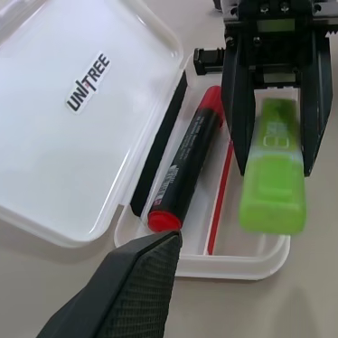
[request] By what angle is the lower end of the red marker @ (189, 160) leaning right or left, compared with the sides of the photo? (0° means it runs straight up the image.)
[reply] Left by 23°.
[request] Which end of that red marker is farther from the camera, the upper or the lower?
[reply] Upper.
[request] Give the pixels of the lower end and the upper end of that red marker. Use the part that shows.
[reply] (158, 233) and (220, 87)
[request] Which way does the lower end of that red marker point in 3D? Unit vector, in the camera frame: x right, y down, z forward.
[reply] [-0.32, 0.71, -0.62]
